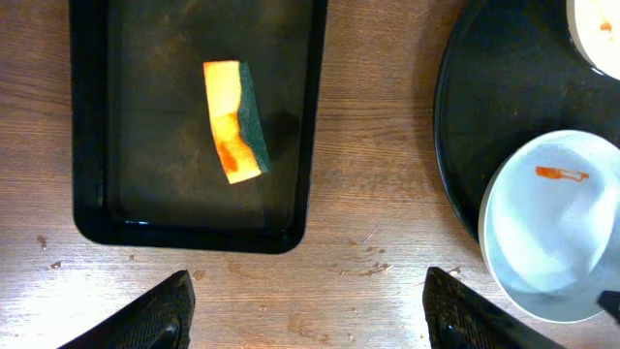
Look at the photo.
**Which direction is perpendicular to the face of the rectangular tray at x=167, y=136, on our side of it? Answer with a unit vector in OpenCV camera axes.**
[0.11, 0.16, -0.98]

